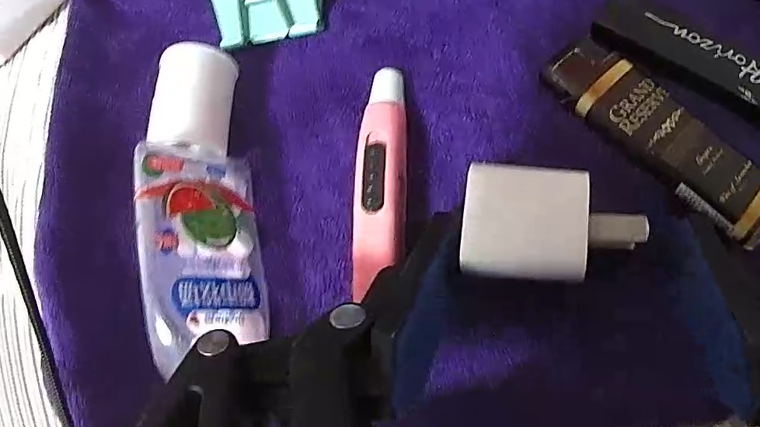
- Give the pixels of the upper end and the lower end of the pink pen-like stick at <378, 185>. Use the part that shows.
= <392, 68> and <372, 302>
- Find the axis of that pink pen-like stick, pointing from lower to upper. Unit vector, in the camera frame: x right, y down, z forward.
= (0.09, -0.97, 0.23)
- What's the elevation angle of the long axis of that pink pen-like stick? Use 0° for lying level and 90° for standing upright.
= 2°
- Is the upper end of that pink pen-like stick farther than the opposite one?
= Yes
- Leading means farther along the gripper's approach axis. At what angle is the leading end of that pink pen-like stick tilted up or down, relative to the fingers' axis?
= Up by 47°
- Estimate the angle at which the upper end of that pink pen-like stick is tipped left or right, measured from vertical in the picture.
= Right by 5°
